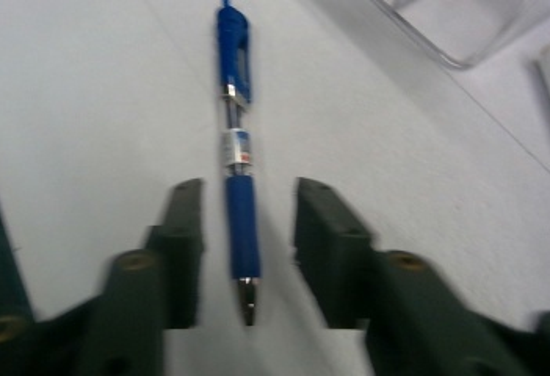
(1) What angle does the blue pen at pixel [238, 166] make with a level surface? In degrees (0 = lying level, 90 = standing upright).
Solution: 1°.
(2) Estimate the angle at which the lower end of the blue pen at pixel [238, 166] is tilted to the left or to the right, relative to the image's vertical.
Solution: 3° right.
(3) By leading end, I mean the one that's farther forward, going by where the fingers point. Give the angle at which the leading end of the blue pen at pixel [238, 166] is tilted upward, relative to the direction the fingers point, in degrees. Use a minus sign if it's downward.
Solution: 53
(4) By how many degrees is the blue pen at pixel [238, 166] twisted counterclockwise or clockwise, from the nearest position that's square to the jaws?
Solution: 2° CCW.
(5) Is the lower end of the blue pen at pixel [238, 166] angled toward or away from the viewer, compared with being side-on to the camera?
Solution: Toward.
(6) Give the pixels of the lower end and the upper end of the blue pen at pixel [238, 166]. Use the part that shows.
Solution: [247, 325] and [229, 0]
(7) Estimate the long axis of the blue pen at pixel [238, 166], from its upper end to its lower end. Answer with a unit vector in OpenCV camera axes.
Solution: [0.09, 0.94, -0.32]
